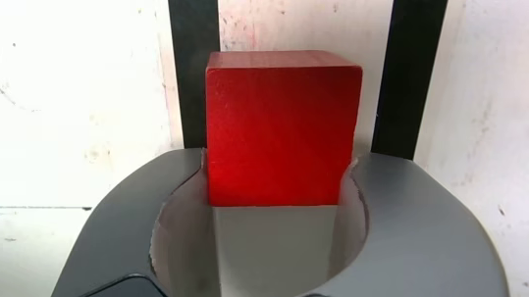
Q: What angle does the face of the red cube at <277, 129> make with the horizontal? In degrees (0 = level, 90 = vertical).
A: 9°
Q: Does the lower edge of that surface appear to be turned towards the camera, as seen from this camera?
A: No
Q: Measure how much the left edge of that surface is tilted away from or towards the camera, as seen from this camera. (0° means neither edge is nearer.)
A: Towards the camera by 6°
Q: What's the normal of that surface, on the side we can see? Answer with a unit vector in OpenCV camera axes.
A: (0.07, 0.28, -0.96)
